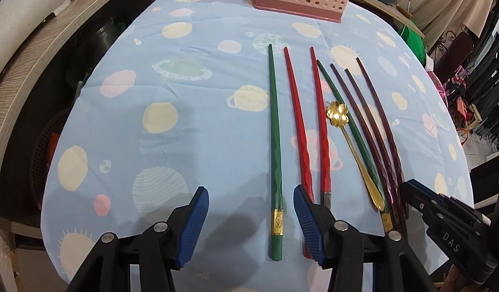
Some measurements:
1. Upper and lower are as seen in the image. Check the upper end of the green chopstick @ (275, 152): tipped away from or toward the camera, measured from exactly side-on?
Away from the camera.
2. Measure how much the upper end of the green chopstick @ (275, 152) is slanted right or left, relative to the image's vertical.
Left by 2°.
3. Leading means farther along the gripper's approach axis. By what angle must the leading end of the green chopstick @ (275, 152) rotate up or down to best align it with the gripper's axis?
Turn it down by 47°.
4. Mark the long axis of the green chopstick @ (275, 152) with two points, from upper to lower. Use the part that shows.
(269, 44) and (276, 260)
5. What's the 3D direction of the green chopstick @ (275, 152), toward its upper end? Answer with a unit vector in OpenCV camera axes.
(0.03, -0.90, 0.44)
